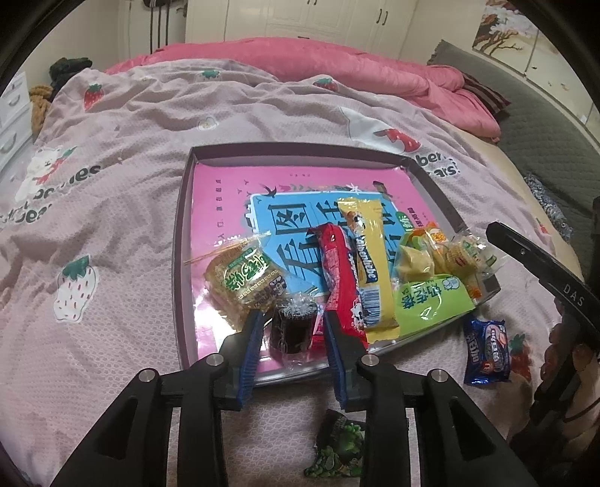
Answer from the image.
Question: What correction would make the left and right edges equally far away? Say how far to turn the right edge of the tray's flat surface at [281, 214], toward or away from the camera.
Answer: Turn it toward the camera by 11°

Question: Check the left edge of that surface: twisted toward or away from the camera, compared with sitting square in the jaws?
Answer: Toward the camera

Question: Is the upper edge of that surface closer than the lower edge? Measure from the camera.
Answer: No

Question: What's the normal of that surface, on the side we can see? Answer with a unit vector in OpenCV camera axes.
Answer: [0.20, -0.59, -0.78]

